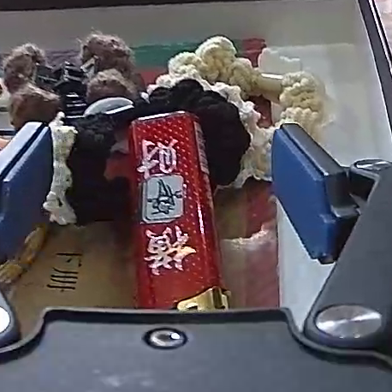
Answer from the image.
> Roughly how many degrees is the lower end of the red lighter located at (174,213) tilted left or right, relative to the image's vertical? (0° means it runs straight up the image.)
Right by 3 degrees.
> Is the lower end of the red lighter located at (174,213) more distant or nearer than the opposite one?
Nearer.
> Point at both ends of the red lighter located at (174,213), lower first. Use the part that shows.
(179,312) and (169,113)
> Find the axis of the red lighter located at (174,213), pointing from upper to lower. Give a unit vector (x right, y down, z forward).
(0.06, 0.86, -0.50)
